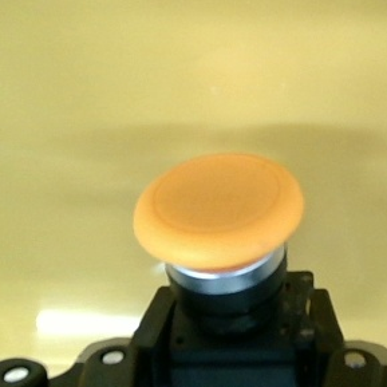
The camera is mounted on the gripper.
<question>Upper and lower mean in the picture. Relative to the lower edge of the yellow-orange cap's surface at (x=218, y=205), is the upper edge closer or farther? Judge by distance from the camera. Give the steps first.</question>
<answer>Normal (right, down, forward): [-0.18, -0.74, -0.65]
Result: Farther.</answer>
